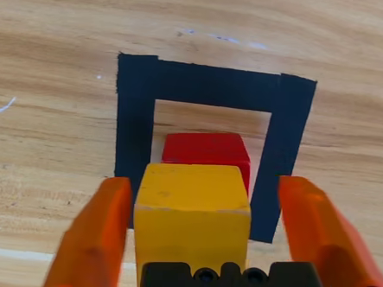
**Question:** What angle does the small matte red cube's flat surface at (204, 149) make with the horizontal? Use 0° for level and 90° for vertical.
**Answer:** 90 degrees

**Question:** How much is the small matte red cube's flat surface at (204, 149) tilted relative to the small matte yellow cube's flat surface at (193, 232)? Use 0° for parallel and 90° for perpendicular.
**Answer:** 88 degrees

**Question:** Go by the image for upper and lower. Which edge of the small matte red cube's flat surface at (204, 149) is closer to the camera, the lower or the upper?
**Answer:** the lower edge

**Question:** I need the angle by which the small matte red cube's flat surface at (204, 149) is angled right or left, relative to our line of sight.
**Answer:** left by 1 degree

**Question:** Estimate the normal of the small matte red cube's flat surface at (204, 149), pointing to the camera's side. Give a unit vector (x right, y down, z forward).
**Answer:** [-0.02, -0.94, -0.34]

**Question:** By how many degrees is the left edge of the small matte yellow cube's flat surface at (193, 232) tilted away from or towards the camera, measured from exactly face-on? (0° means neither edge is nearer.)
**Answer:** 0 degrees

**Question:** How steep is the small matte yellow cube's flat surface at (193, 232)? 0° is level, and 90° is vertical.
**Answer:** 2 degrees

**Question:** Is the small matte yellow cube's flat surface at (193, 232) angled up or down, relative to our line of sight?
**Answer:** down

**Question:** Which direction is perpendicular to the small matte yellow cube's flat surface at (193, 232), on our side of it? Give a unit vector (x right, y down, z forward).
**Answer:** [-0.01, 0.30, -0.95]

